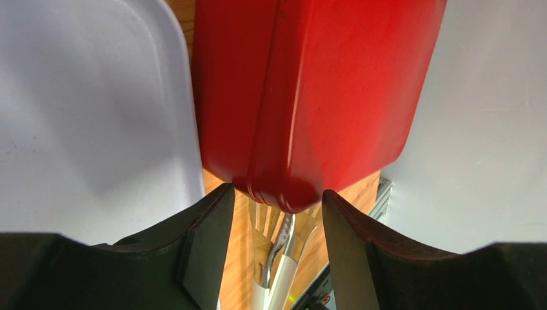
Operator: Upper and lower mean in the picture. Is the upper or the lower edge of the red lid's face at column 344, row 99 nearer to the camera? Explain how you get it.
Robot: Normal (right, down, forward): x=0.73, y=0.29, z=-0.62
Result: upper
